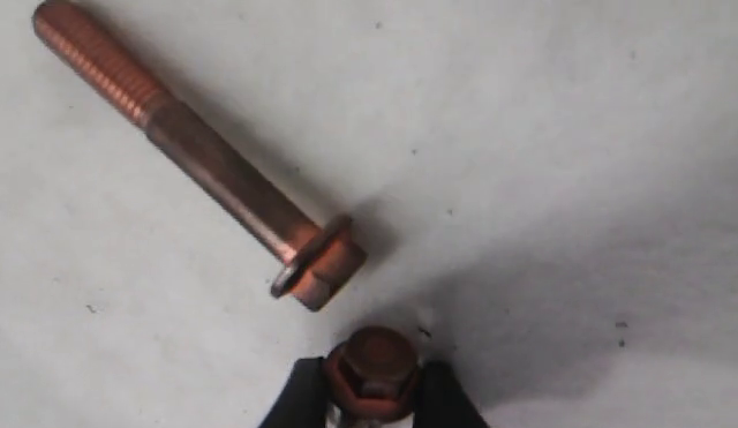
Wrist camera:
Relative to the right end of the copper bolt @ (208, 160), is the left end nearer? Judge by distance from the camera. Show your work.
Ends: left (43, 2); right (341, 287)
Axis, right to left (right, down, forward): [-0.72, -0.68, 0.12]
Result: no

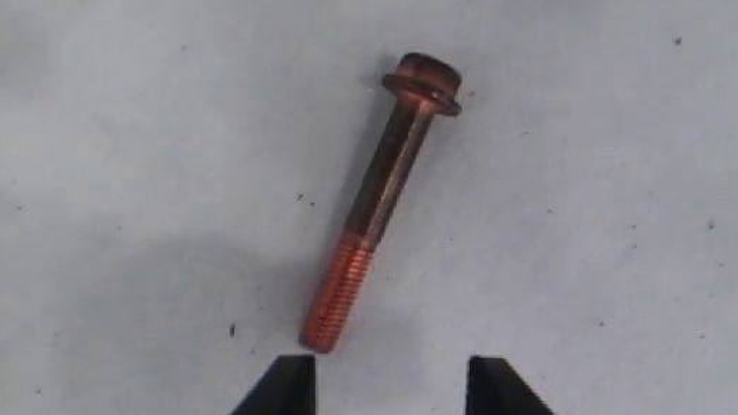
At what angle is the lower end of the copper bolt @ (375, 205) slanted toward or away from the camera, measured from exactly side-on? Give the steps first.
Ends: lower (311, 350); upper (439, 59)
Axis, upper to lower (right, down, forward): [-0.40, 0.91, -0.02]
Result: toward by 2 degrees

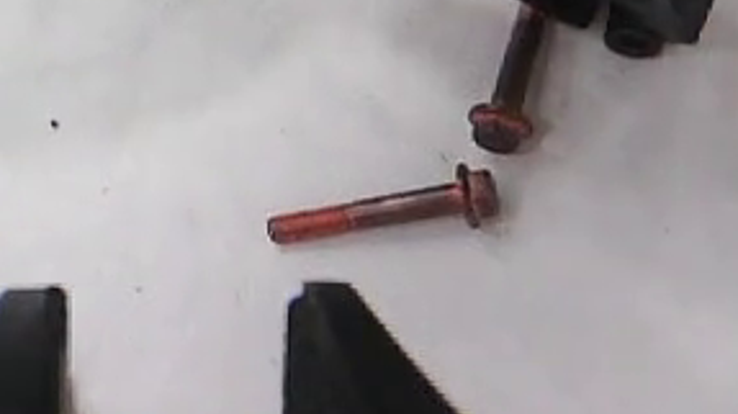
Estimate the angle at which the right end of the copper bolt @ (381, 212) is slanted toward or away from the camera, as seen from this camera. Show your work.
Ends: right (497, 191); left (268, 232)
Axis, left to right (right, down, forward): [0.96, -0.19, -0.22]
Result: toward by 12 degrees

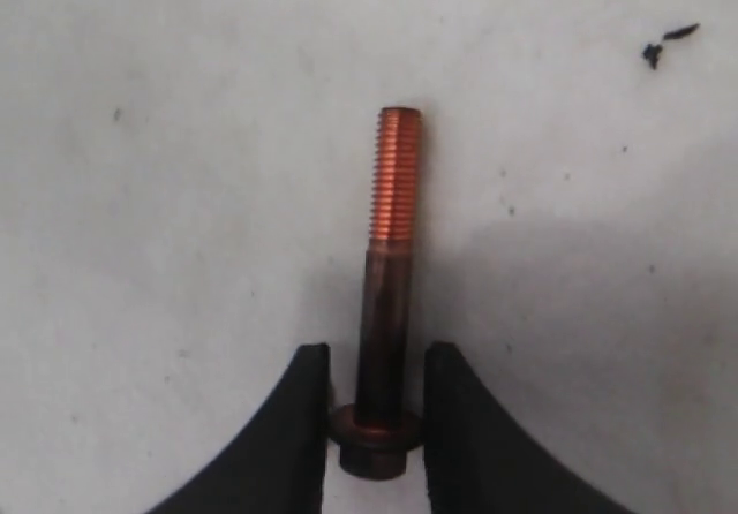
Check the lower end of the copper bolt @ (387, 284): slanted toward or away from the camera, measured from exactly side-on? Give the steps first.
Ends: lower (372, 479); upper (400, 107)
Axis, upper to lower (right, down, forward): [-0.07, 0.99, 0.14]
Result: away

